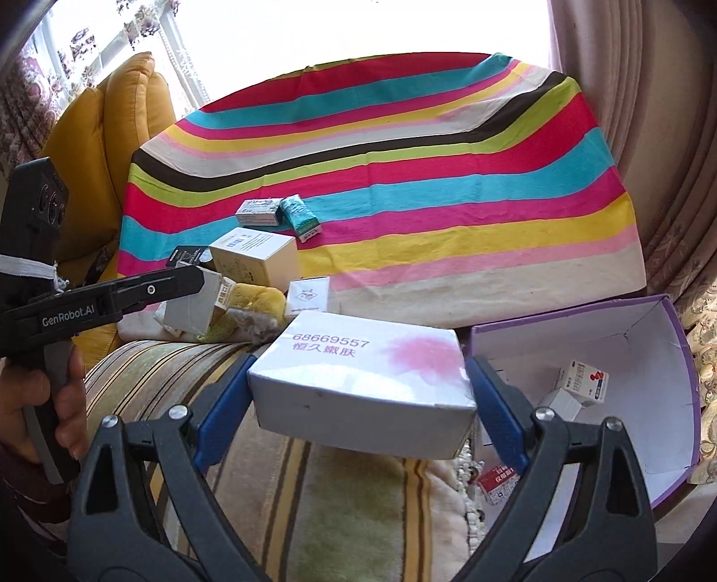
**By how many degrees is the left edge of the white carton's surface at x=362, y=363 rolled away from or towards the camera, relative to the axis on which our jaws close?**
4° towards the camera

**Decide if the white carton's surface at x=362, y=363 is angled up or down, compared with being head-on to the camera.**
Up

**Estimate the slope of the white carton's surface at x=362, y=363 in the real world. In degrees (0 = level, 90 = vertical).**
38°

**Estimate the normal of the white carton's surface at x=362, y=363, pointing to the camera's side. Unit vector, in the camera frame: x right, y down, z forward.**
[0.06, -0.93, -0.36]

